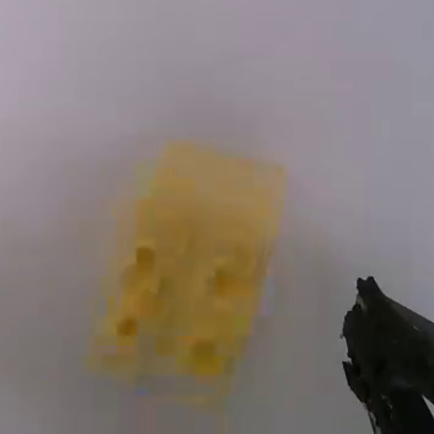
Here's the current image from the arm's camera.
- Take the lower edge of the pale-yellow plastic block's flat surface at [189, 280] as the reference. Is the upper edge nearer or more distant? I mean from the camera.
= nearer
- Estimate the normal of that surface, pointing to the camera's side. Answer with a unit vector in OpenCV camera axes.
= (0.04, 0.12, -0.99)
